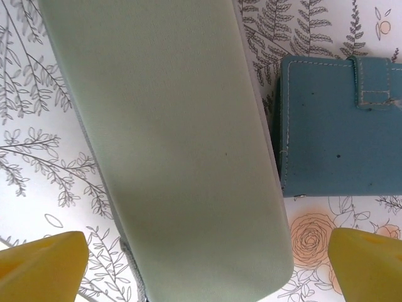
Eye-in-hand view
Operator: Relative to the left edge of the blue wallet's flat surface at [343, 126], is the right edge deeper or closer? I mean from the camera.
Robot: Deeper.
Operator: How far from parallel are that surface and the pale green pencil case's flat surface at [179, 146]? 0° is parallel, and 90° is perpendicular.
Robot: 2 degrees.
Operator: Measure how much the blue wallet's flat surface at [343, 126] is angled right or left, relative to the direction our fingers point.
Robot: 9 degrees right.
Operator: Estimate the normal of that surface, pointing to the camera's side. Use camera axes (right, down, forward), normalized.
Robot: [0.12, 0.09, -0.99]
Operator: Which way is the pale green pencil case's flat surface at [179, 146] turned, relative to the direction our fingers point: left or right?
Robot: Right.
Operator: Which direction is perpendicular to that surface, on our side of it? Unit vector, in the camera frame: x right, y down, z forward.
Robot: [0.12, 0.13, -0.98]
